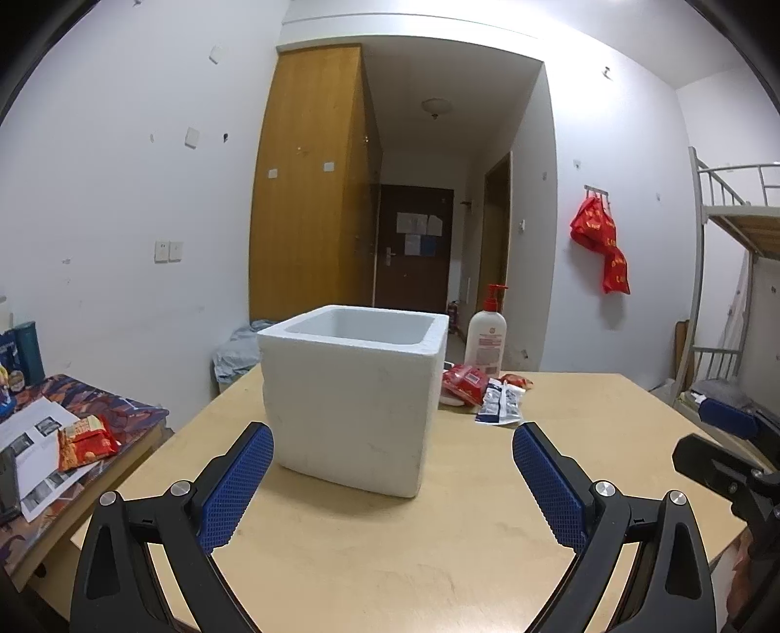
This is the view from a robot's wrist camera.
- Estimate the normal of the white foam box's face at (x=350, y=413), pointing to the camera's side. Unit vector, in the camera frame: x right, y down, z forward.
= (-0.24, 0.18, -0.95)
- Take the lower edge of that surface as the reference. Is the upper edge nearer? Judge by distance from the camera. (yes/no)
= yes
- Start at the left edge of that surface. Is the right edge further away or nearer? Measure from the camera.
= nearer
